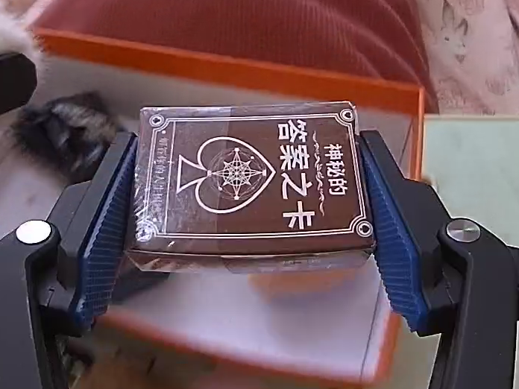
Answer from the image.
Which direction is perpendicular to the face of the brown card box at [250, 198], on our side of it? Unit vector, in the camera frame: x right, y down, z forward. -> [-0.04, -0.37, -0.93]
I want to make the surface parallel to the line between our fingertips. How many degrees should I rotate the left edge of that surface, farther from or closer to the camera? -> turn it closer to the camera by 4 degrees
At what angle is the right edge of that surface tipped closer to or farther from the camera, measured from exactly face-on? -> closer by 4 degrees
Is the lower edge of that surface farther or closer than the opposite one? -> closer
